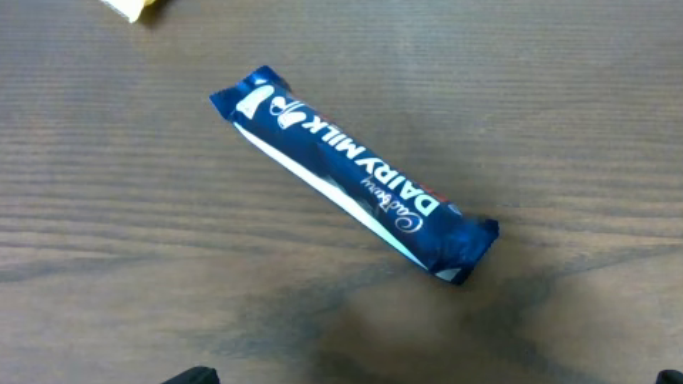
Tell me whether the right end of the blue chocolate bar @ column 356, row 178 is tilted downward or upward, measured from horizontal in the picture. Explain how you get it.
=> Ends: right column 476, row 266; left column 222, row 79
Result: Down
